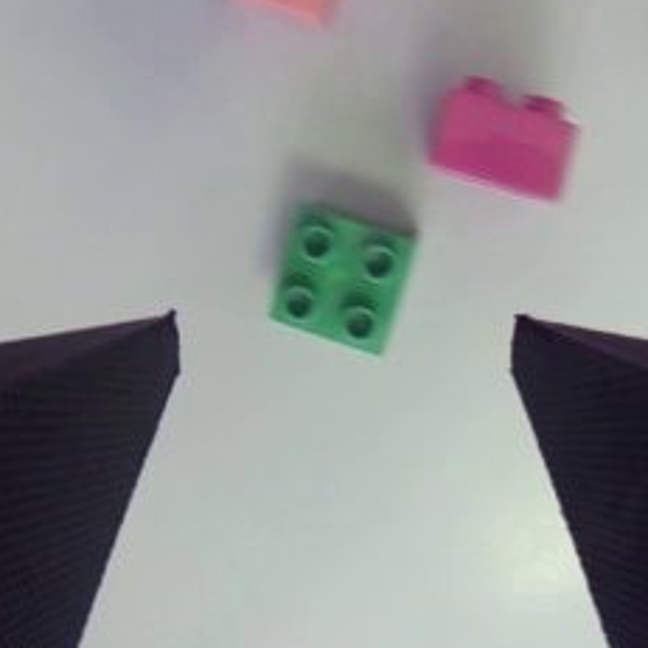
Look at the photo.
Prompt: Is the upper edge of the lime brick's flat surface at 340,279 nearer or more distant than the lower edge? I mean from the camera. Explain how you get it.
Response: Normal (right, down, forward): [-0.15, 0.22, -0.96]
Result: Nearer

